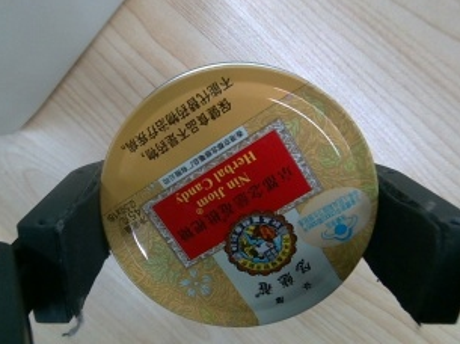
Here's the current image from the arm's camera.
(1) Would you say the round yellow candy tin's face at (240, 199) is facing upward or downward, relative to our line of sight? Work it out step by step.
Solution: Normal (right, down, forward): (0.04, 0.21, -0.98)
Result: downward
